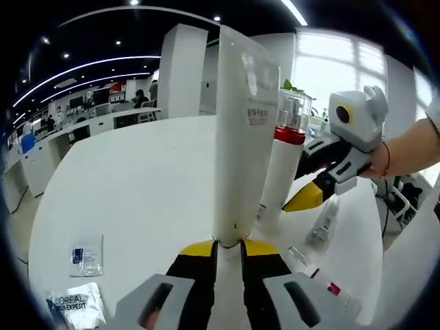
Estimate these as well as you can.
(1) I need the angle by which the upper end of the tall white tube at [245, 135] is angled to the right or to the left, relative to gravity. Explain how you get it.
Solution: Ends: upper [250, 26]; lower [232, 247]
Axis, lower to upper (right, down, forward): (0.02, -0.91, -0.42)
Up: (0.07, -0.89, -0.44)
Result: 3° to the left
